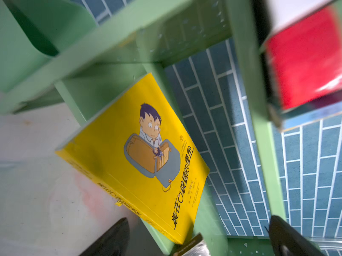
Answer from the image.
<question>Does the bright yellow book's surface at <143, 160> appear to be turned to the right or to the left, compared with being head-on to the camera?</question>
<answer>right</answer>
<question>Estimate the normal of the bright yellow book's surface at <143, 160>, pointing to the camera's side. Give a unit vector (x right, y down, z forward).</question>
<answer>[0.81, -0.21, -0.56]</answer>
